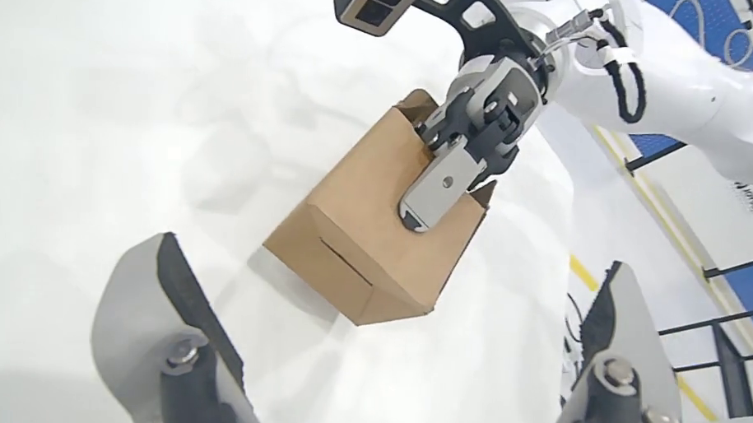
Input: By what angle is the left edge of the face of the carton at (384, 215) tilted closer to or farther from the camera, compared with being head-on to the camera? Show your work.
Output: Normal (right, down, forward): [0.55, -0.30, -0.78]
Result: 36 degrees closer
